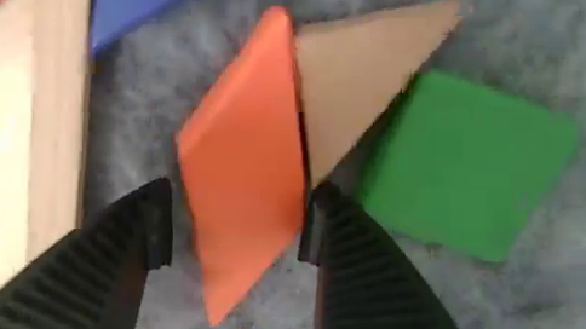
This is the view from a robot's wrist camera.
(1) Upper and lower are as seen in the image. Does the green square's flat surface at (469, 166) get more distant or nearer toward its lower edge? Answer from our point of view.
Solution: more distant
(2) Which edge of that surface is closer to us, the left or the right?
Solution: left
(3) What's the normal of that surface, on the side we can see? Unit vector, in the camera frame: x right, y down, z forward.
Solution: [0.14, 0.41, -0.90]
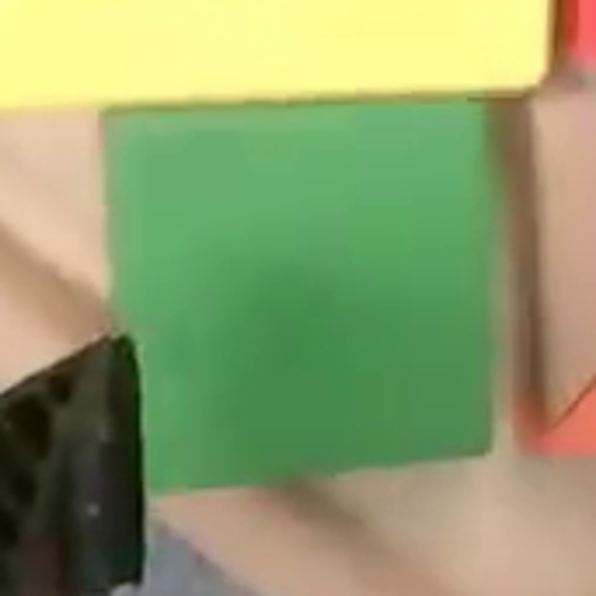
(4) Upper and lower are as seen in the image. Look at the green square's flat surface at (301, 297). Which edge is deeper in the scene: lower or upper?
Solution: lower
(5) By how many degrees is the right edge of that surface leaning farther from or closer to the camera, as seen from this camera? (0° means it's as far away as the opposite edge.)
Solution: 8 degrees farther
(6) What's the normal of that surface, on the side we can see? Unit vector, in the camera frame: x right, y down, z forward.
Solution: [0.12, 0.35, -0.93]
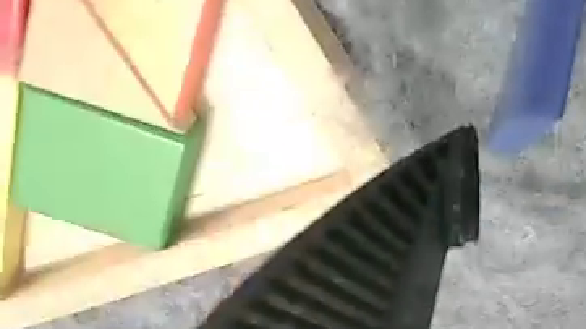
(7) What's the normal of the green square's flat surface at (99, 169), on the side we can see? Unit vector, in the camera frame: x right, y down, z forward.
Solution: [-0.30, 0.58, -0.76]
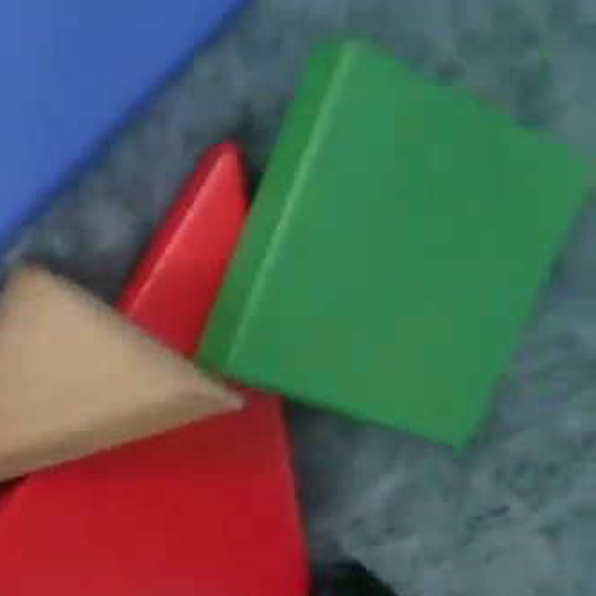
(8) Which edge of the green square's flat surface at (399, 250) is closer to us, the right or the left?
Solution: left
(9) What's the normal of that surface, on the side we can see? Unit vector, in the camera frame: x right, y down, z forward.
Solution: [0.49, 0.17, -0.86]
